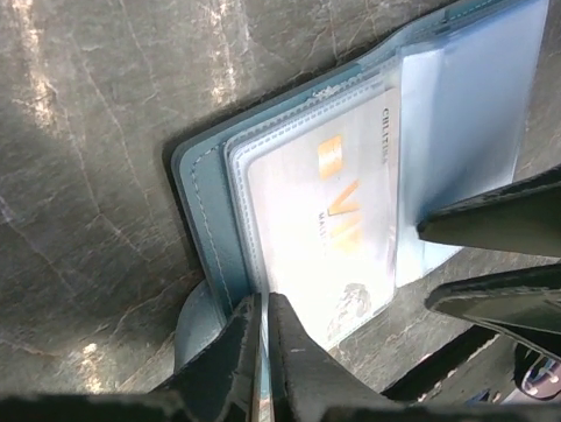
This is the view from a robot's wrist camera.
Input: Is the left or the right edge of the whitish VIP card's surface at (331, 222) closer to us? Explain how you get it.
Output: Normal (right, down, forward): (0.63, 0.39, -0.67)
Result: The left edge
